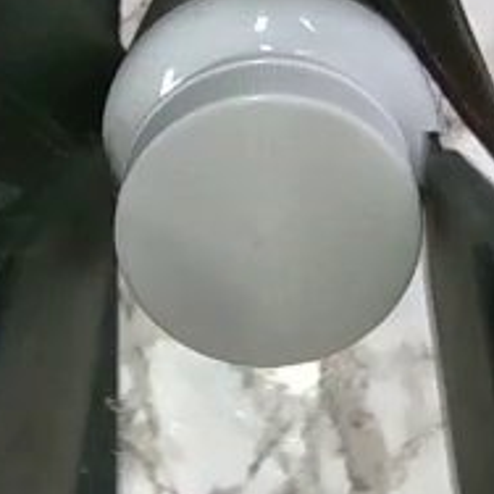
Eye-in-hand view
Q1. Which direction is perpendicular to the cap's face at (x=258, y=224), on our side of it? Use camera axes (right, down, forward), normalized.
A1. x=-0.07, y=0.47, z=-0.88

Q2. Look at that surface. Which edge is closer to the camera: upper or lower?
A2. The upper edge

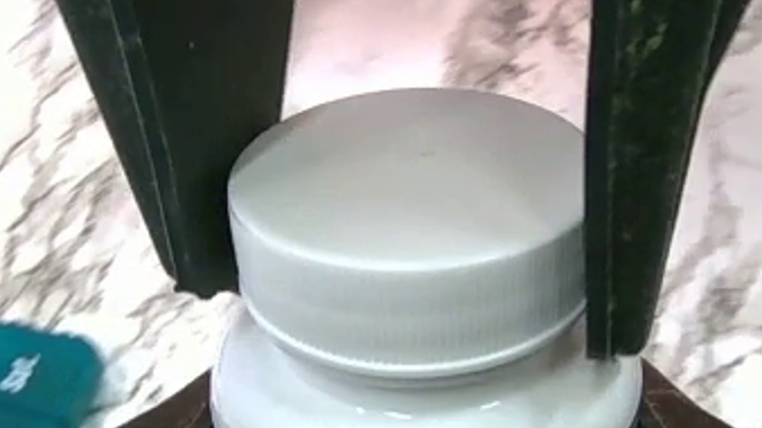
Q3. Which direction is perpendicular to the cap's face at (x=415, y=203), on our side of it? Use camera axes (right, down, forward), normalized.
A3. x=-0.06, y=-0.84, z=-0.54

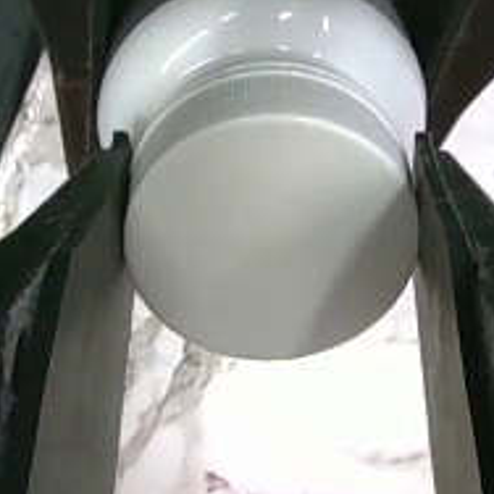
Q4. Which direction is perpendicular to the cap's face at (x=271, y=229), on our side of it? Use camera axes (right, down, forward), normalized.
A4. x=0.00, y=0.54, z=-0.84

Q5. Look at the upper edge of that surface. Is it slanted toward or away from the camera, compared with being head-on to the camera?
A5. Toward the camera

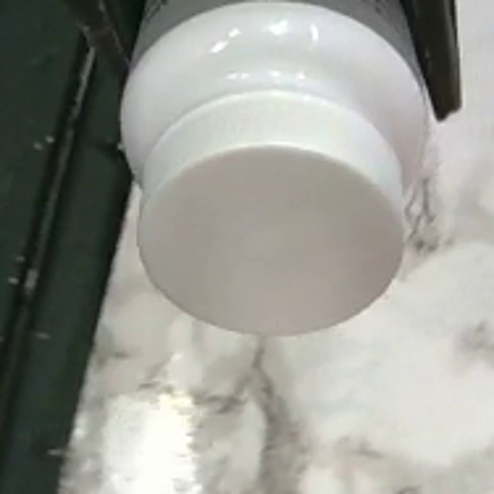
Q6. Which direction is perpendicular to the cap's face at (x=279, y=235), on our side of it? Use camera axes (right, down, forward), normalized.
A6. x=-0.05, y=0.63, z=-0.77

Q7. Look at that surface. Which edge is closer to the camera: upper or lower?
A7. The upper edge

